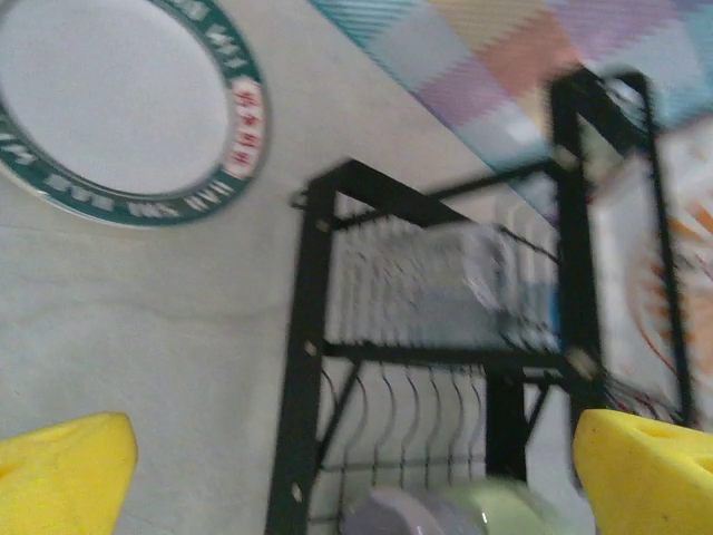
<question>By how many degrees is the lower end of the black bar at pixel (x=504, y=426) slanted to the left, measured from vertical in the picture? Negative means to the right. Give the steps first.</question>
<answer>Ends: lower (x=504, y=478); upper (x=505, y=376)
Result: 1</answer>
